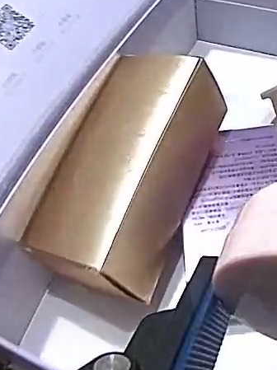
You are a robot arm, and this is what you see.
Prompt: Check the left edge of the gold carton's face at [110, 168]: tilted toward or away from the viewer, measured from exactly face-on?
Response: Away.

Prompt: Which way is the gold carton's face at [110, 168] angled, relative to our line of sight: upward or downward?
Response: Up.

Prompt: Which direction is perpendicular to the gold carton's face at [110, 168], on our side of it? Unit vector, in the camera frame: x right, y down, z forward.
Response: [-0.41, -0.51, -0.75]

